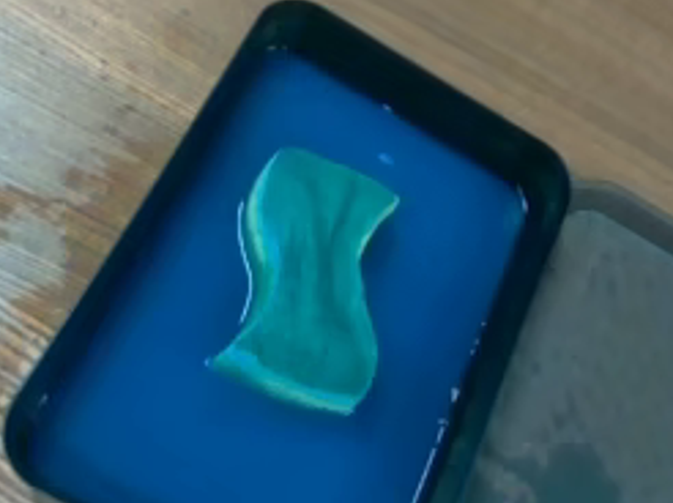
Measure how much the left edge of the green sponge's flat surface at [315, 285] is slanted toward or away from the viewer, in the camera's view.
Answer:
17° toward the viewer
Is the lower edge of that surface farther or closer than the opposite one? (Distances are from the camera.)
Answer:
closer
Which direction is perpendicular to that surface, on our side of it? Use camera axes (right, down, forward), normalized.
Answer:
[0.30, -0.33, -0.89]
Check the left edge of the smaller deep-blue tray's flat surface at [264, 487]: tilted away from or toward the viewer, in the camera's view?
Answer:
toward the viewer
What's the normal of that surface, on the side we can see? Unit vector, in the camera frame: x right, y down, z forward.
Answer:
[0.31, -0.33, -0.89]
